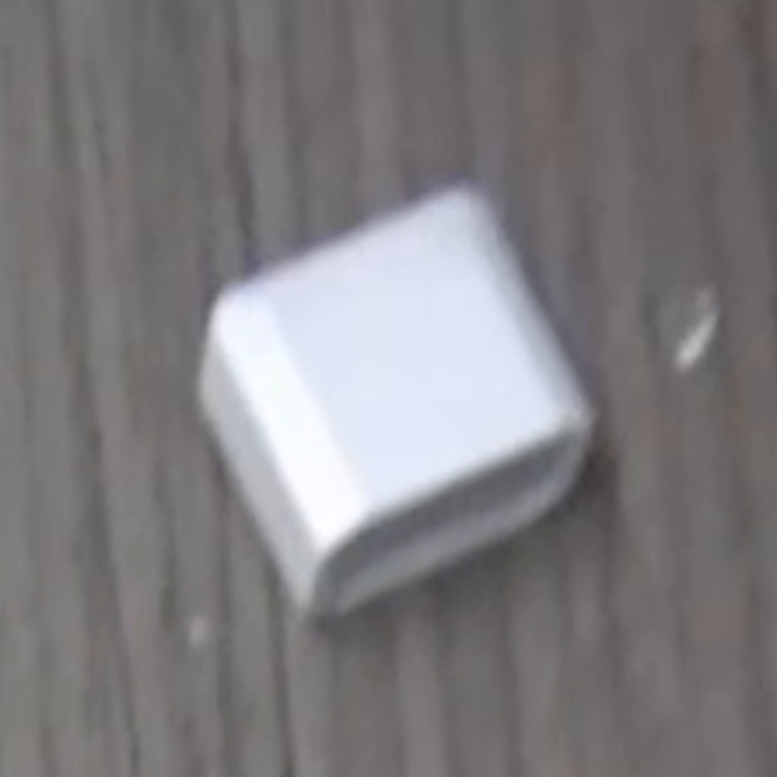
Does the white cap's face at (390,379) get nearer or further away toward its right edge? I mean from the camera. further away
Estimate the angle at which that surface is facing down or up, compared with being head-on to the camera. up by 39 degrees
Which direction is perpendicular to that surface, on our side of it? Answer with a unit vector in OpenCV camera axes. [0.12, -0.62, -0.77]
